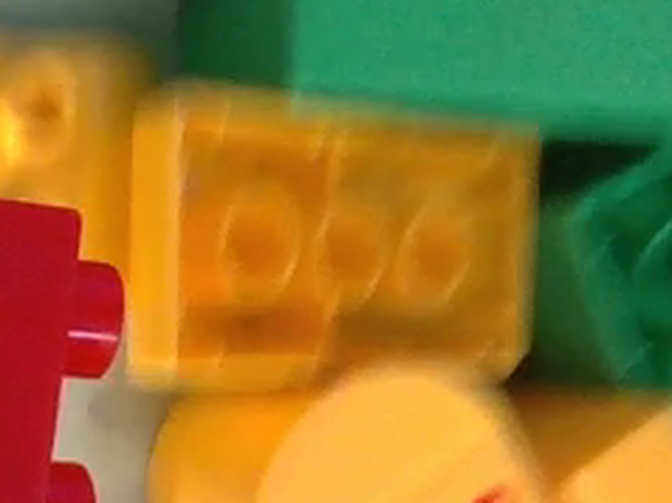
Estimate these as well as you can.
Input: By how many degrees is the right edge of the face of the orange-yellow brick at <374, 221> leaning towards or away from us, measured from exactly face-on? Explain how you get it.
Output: Normal (right, down, forward): [0.71, 0.03, -0.70]
Result: 47° away
